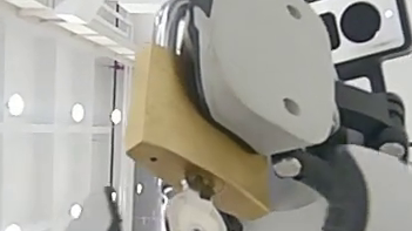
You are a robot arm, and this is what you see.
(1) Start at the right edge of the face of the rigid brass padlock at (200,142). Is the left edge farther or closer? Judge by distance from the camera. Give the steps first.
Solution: Normal (right, down, forward): [0.64, -0.50, -0.59]
Result: Closer.
